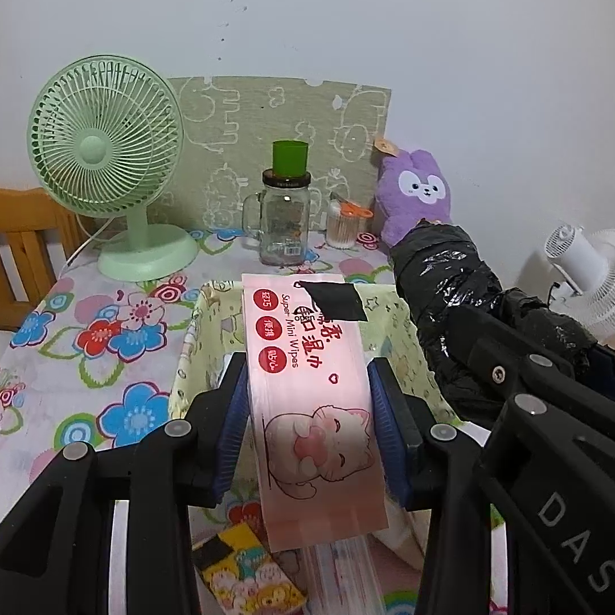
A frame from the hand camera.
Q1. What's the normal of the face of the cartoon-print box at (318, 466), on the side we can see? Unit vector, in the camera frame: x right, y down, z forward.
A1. x=0.22, y=-0.29, z=-0.93

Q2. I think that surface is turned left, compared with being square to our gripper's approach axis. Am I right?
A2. No

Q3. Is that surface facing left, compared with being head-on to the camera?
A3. No

